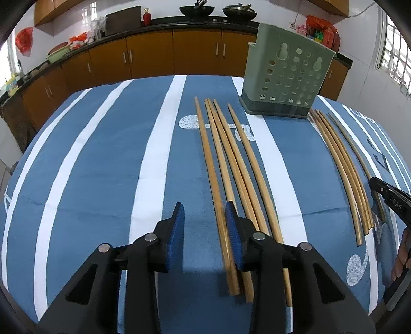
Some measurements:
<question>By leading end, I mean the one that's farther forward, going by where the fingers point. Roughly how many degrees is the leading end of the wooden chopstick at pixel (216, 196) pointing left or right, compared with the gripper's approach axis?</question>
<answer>10 deg left.</answer>
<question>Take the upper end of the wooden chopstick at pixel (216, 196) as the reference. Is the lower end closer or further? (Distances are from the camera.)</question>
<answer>Closer.</answer>
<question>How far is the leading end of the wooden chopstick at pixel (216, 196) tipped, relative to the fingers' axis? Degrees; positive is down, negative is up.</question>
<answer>-37</answer>
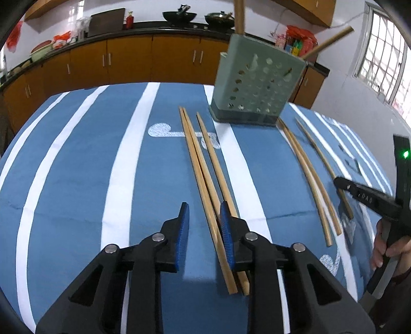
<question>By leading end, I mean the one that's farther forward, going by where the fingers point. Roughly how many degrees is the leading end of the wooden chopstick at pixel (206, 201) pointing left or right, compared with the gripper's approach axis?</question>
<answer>17 deg left.</answer>
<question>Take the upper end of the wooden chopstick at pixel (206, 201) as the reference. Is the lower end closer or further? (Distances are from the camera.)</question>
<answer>Closer.</answer>
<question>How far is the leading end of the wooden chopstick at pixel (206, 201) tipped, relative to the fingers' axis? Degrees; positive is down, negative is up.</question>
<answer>-36</answer>
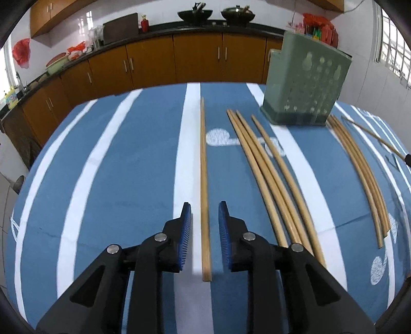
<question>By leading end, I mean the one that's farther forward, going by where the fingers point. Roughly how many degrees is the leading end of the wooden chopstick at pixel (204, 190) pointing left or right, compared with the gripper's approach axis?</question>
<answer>1 deg left.</answer>
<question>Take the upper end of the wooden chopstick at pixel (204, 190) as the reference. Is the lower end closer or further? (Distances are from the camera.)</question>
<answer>Closer.</answer>
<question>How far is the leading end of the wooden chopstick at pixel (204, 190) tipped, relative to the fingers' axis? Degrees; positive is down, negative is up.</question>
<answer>-35</answer>
